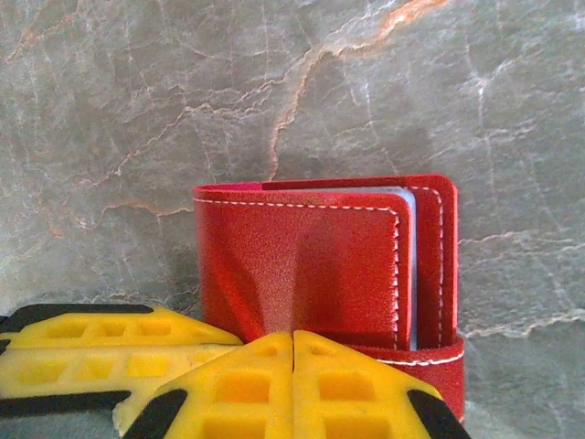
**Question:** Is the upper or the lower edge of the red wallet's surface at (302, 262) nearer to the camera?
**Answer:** upper

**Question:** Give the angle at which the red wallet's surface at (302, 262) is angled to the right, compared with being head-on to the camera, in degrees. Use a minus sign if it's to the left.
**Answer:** -31

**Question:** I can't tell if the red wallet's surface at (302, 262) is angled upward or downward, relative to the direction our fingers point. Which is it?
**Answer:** up

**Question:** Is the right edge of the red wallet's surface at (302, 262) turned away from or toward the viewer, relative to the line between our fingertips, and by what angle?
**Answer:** 30 degrees toward

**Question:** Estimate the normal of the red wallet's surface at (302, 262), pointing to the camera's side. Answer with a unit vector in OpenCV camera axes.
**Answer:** [-0.52, 0.16, -0.84]

